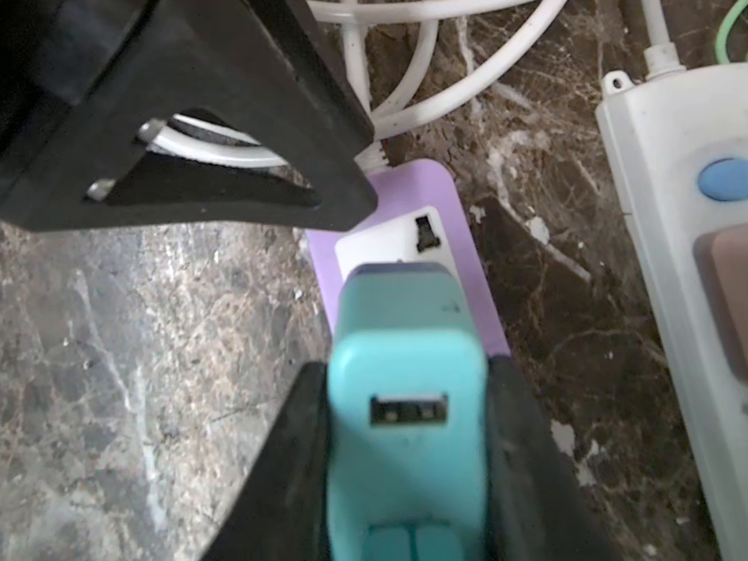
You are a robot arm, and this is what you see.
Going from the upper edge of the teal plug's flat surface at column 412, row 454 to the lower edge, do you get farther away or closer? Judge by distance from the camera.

Farther away.

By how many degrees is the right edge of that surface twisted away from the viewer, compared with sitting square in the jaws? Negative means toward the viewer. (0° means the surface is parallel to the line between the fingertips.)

2

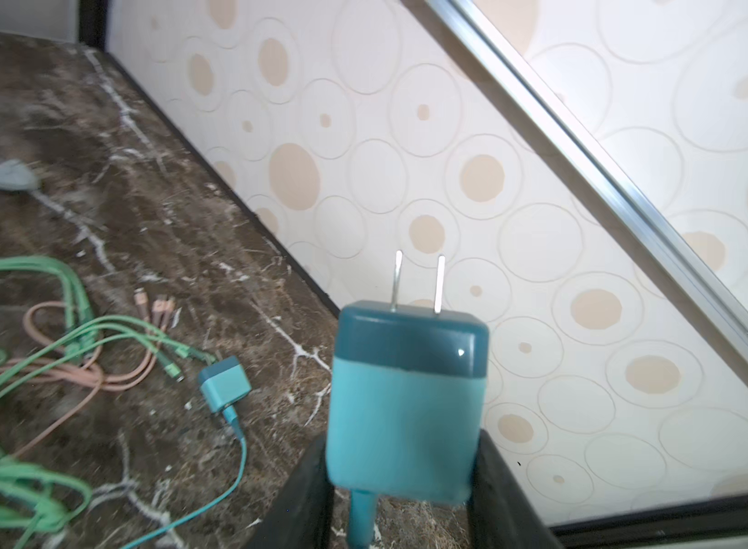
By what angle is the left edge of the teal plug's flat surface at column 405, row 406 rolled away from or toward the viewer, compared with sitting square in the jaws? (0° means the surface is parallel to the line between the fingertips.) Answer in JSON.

{"direction": "away", "degrees": 3}

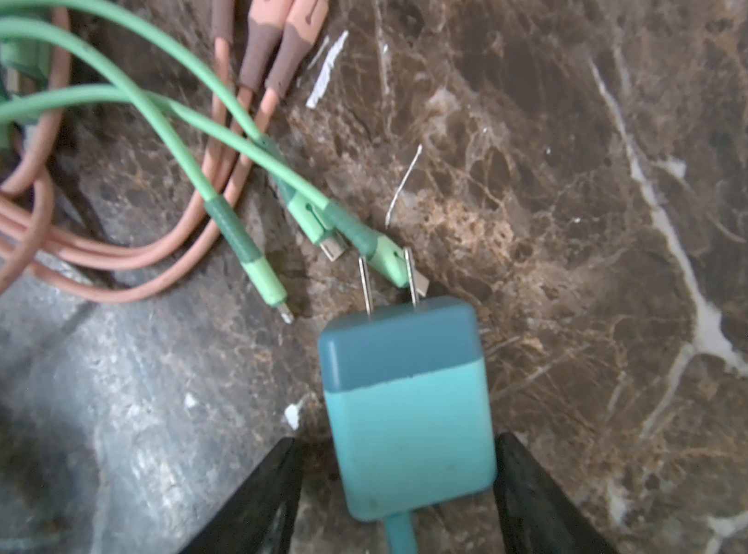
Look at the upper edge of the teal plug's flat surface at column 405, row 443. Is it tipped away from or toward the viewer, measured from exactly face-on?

Toward.

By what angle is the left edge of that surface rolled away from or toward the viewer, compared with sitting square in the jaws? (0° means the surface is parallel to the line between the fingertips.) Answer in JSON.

{"direction": "toward", "degrees": 3}

